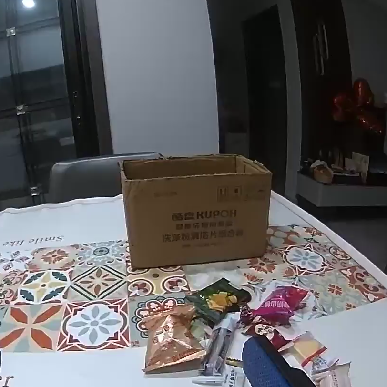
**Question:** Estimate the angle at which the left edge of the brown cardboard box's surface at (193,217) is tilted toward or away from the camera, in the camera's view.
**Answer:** Toward by 14 degrees

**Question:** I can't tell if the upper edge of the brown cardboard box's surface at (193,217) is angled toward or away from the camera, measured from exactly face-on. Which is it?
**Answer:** Toward

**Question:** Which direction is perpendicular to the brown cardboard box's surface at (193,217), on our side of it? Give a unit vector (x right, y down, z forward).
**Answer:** [0.23, 0.32, -0.92]

